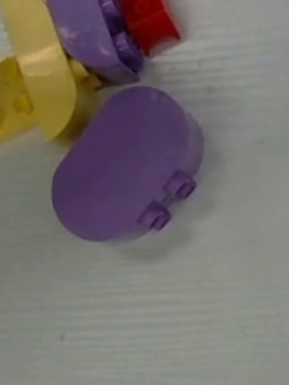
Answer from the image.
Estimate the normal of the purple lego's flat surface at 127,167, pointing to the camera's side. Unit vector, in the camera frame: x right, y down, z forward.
(-0.25, -0.08, -0.97)

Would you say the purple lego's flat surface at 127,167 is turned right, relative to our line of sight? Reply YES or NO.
NO

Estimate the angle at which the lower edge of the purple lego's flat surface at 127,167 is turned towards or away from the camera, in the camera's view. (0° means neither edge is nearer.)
Towards by 6°.

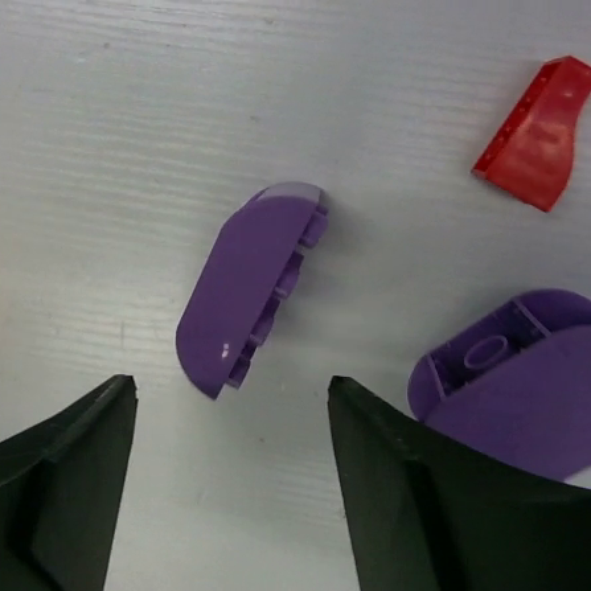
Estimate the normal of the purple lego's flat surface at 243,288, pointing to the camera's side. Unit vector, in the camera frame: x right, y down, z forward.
(-0.13, 0.29, -0.95)

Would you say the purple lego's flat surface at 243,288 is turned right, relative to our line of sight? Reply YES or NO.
NO

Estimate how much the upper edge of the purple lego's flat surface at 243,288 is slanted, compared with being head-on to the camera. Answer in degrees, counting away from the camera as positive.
-17

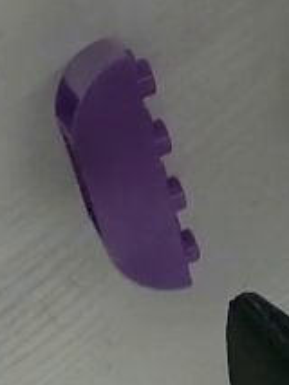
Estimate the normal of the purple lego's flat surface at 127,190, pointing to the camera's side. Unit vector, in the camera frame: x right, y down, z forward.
(0.20, 0.36, -0.91)

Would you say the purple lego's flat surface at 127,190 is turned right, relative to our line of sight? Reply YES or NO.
YES

